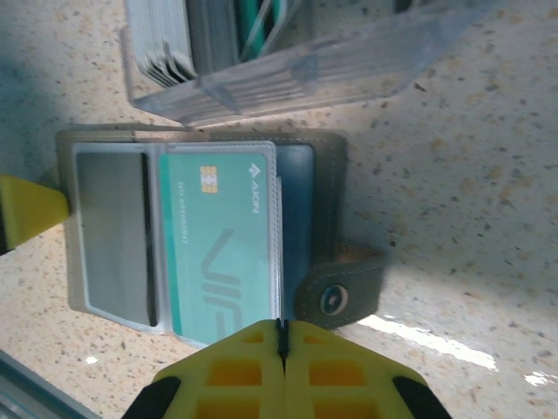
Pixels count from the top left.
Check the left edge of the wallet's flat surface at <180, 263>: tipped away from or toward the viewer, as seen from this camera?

away

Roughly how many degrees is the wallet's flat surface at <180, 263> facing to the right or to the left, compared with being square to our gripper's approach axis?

left by 30 deg

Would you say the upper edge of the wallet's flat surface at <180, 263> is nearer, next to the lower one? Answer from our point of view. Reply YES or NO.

YES

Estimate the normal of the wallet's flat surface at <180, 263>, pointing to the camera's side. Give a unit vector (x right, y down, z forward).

x=-0.49, y=0.14, z=-0.86

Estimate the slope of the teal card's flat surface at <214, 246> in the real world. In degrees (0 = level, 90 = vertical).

2 deg

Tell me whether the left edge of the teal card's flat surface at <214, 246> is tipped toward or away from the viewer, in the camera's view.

away

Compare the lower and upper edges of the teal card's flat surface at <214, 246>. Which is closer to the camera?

upper

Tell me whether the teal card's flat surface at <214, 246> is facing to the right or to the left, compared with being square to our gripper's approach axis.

left

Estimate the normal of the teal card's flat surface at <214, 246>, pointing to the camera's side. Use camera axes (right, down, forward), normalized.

x=-0.45, y=0.17, z=-0.88

